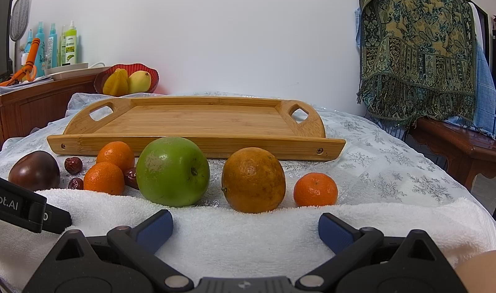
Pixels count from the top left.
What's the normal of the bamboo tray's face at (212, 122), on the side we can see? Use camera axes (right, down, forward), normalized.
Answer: x=0.05, y=-0.93, z=-0.35
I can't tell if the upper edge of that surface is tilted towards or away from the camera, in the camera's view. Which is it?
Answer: Away.
